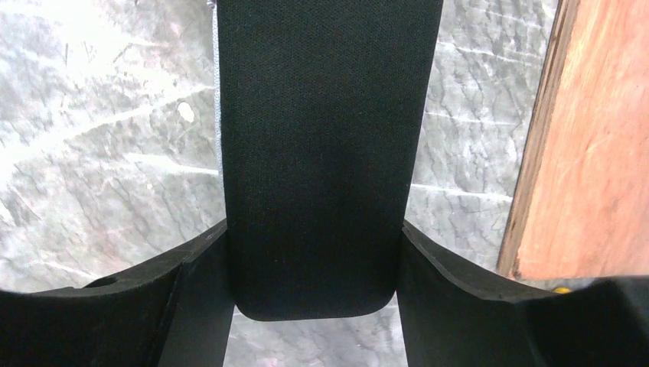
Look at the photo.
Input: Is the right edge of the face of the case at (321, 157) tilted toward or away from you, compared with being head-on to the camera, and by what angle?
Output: Away by 5°
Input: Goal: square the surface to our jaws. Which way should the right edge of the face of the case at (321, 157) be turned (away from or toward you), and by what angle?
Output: Turn it toward me by 7°
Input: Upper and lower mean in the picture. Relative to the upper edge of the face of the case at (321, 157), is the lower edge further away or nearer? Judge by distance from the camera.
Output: Further away
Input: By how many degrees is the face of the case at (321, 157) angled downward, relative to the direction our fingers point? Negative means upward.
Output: -30
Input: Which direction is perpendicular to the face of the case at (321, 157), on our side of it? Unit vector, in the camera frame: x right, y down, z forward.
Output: x=0.10, y=0.34, z=-0.94
